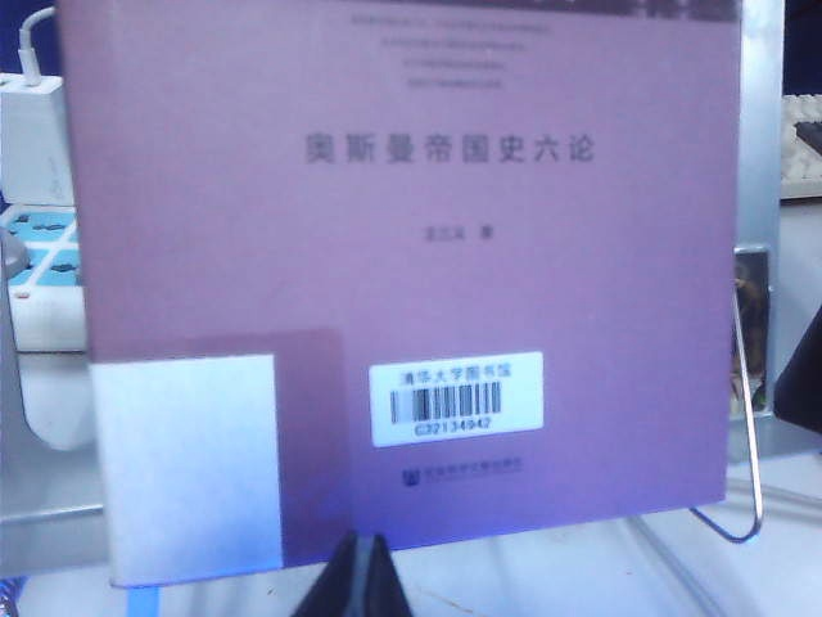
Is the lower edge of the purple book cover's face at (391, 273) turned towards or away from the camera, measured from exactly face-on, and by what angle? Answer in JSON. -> {"direction": "away", "degrees": 4}
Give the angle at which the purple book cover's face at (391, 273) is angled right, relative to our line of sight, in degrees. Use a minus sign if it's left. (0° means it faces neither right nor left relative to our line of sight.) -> 11
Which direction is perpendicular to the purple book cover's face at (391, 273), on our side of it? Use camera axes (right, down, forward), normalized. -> x=0.23, y=0.12, z=-0.97
